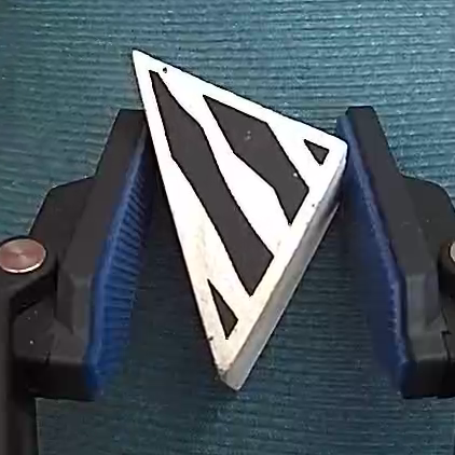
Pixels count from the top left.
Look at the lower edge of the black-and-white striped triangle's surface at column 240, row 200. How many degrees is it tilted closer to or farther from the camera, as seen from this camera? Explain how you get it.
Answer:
Normal (right, down, forward): x=-0.05, y=-0.33, z=-0.94
Result: 22 degrees closer to the camera
